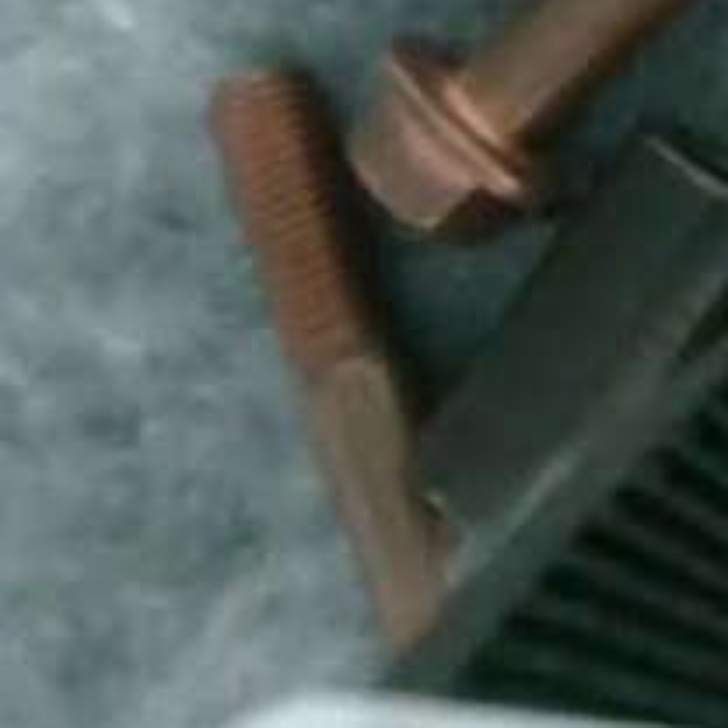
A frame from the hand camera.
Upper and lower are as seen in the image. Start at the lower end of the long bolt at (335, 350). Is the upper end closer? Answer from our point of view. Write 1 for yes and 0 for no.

0

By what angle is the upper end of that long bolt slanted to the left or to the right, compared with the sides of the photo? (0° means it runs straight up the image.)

17° left.

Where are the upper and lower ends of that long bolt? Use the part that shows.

(251, 71) and (422, 635)

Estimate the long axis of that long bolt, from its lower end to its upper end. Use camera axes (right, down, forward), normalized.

x=-0.31, y=-0.94, z=0.14

